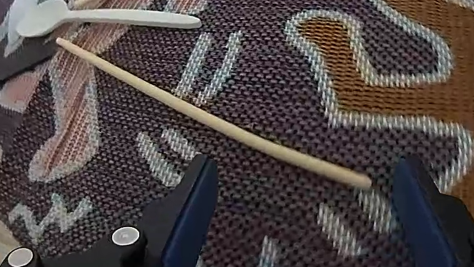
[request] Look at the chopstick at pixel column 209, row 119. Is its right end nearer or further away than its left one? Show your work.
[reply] Ends: right column 370, row 188; left column 56, row 39
Axis, left to right (right, down, forward): (0.79, 0.36, -0.50)
Result: Nearer.
